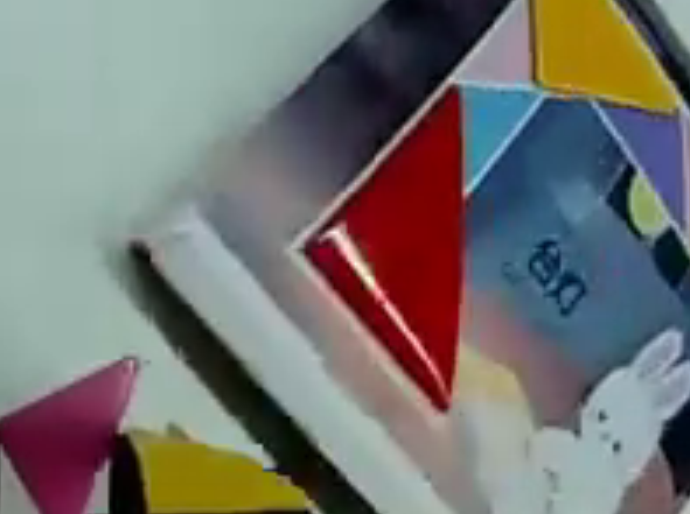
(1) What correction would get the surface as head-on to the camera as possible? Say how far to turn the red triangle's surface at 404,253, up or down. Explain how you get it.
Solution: Normal (right, down, forward): (0.39, -0.02, -0.92)
Result: turn it down by 2°
